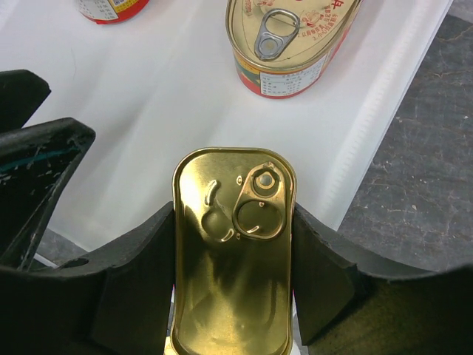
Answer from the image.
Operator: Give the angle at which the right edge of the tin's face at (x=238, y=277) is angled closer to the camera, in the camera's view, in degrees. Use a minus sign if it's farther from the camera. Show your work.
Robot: Normal (right, down, forward): (-0.06, 0.01, -1.00)
Result: 3
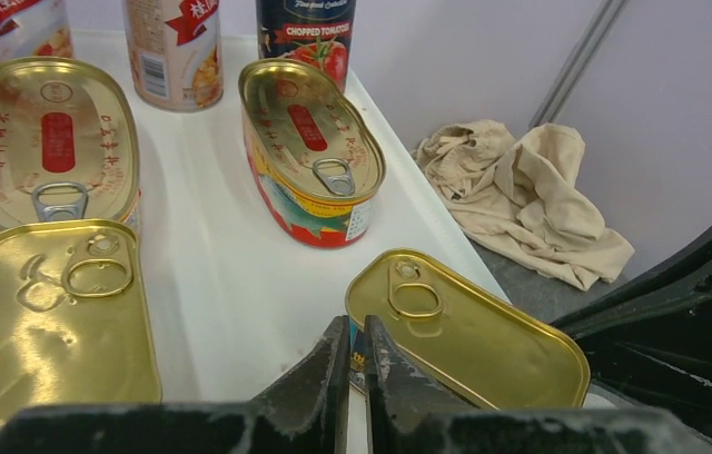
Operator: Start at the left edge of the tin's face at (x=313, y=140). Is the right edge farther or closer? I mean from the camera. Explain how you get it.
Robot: Normal (right, down, forward): (0.18, -0.69, -0.70)
Result: Farther
